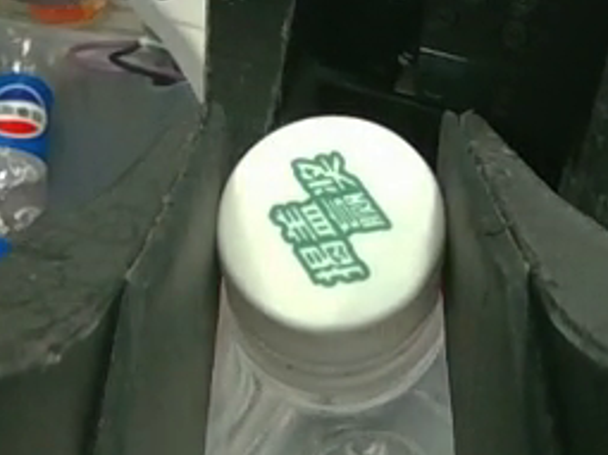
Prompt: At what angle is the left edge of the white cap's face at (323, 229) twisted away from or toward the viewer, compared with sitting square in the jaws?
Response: away from the viewer by 2 deg

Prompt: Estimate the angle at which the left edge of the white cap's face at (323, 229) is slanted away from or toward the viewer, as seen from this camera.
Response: away from the viewer by 4 deg

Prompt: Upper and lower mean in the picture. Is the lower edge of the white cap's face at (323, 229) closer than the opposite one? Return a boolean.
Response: true

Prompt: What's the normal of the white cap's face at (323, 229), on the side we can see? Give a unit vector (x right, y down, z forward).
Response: x=-0.08, y=-0.33, z=-0.94

